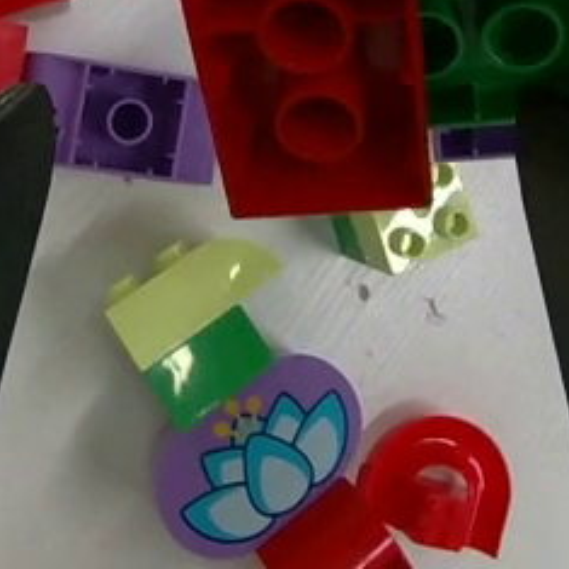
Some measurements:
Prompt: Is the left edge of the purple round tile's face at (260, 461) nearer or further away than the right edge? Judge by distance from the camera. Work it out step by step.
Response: Normal (right, down, forward): (0.18, -0.04, -0.98)
Result: Nearer

